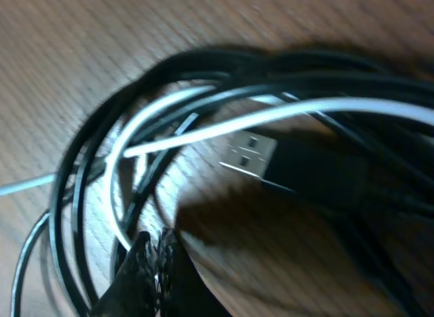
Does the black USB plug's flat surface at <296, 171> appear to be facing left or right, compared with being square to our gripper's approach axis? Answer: Left
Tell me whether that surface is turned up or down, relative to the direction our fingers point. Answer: Up
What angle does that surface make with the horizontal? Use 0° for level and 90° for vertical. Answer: 23°
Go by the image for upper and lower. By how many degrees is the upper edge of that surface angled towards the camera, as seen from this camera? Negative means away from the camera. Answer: -5
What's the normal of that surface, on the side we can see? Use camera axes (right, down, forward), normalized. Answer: [-0.30, -0.12, -0.95]
